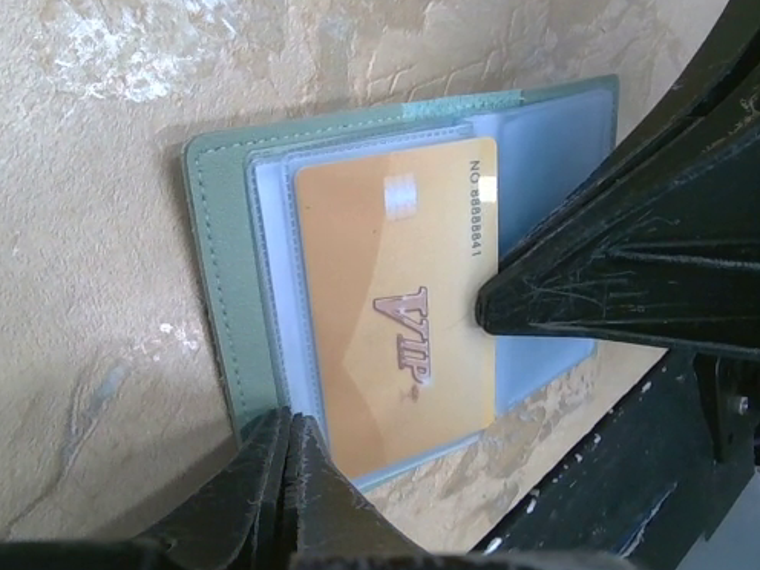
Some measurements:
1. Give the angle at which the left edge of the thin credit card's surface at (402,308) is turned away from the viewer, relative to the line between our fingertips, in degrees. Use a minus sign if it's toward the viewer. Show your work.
Normal (right, down, forward): x=0.49, y=0.20, z=-0.85
Line between the fingertips: x=0.99, y=0.01, z=0.11
Result: -23
